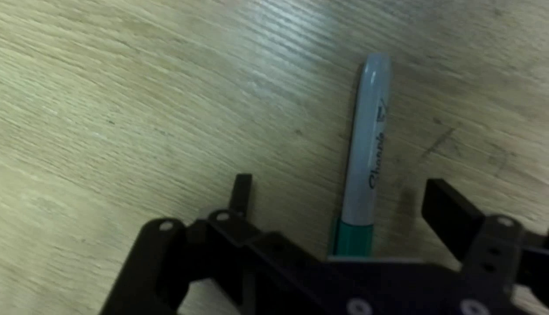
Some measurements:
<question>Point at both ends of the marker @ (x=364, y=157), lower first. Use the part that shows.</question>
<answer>(x=350, y=259) and (x=378, y=53)</answer>
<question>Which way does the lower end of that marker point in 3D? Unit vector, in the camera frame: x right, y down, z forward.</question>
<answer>x=-0.11, y=0.99, z=0.08</answer>
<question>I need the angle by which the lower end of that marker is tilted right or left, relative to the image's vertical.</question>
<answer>8° left</answer>
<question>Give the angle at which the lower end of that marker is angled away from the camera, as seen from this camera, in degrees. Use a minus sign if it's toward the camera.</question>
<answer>3</answer>
